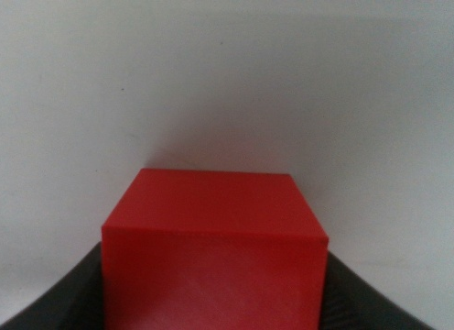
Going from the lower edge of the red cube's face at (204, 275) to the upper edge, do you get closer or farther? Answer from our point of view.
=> Closer.
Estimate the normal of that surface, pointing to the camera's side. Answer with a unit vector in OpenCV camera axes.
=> x=0.05, y=0.23, z=-0.97
